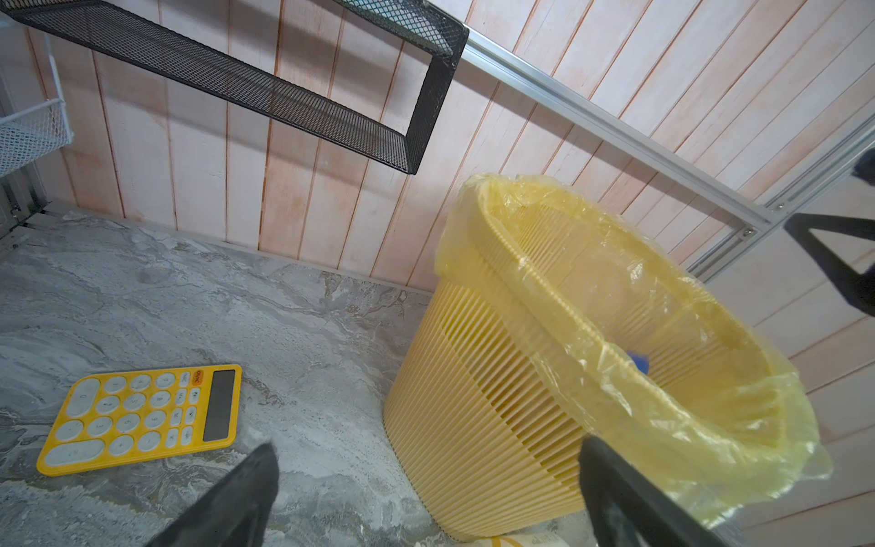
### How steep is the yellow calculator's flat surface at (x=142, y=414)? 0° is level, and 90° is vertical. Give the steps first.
Normal (right, down, forward): (0.36, -0.70, -0.61)
Up: (0.40, -0.71, -0.58)
Result: 3 degrees

